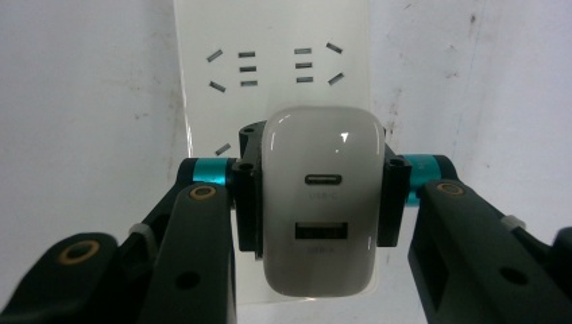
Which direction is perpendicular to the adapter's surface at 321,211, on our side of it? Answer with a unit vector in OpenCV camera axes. x=-0.01, y=0.17, z=-0.99
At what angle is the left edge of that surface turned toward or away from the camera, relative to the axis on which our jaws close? away by 1°
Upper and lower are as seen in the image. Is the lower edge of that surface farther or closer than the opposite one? farther
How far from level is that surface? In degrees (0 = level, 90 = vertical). 5°
